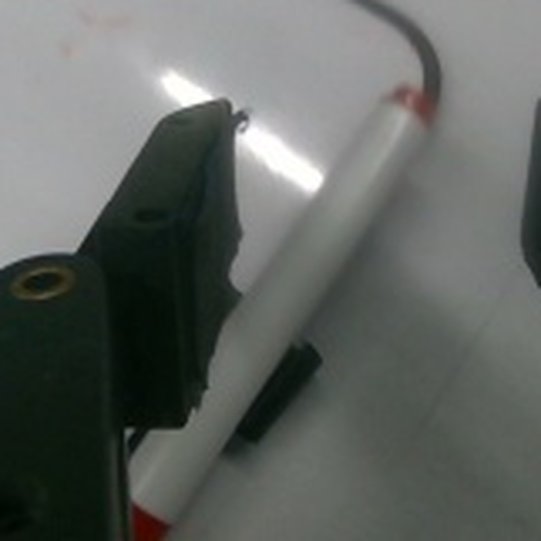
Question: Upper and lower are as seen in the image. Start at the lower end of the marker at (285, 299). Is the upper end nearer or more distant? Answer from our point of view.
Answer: more distant

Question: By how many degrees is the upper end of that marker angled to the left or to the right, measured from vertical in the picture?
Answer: 33° right

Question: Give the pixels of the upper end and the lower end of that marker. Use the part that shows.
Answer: (418, 93) and (132, 534)

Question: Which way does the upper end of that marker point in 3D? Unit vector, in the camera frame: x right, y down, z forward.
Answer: [0.53, -0.78, 0.32]

